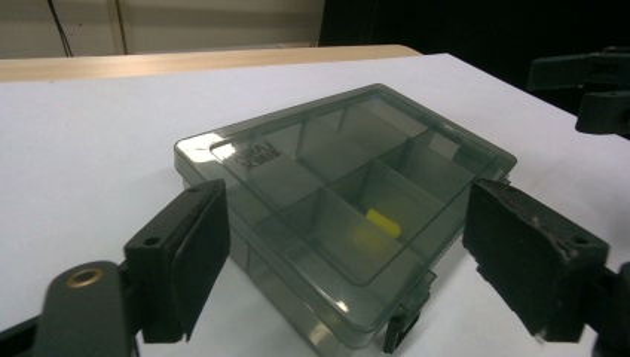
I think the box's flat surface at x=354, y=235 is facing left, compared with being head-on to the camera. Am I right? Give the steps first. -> Normal (right, down, forward): x=0.19, y=-0.78, z=-0.59
Result: No
